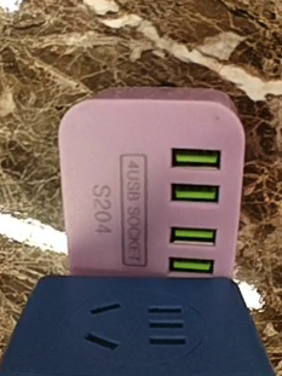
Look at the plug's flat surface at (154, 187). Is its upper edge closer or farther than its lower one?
closer

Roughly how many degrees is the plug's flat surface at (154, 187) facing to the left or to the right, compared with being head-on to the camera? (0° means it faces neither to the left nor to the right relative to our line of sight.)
6 deg left

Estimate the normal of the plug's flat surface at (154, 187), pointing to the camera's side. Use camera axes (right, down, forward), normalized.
x=-0.13, y=0.29, z=-0.95

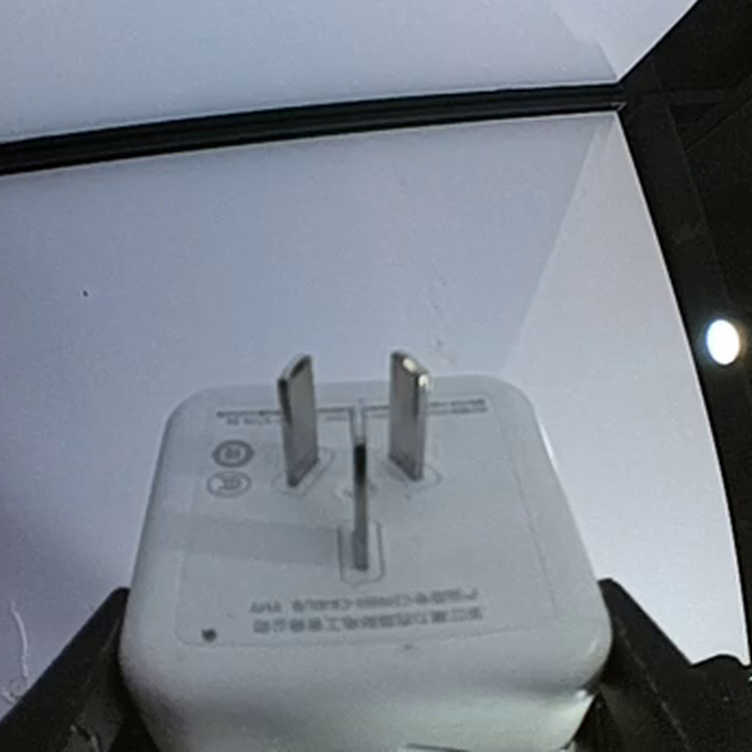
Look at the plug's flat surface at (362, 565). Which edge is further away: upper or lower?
upper

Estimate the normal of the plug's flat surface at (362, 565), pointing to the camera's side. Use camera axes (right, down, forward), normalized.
x=0.02, y=-0.77, z=-0.64

